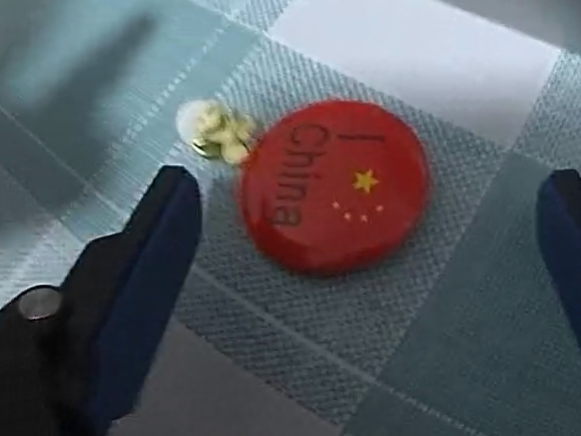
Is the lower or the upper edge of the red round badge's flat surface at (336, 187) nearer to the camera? Lower.
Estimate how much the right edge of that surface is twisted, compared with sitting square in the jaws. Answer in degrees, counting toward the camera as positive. 8
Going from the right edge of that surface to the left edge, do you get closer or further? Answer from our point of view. Further.
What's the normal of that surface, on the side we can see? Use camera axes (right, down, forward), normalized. [-0.24, -0.39, -0.89]
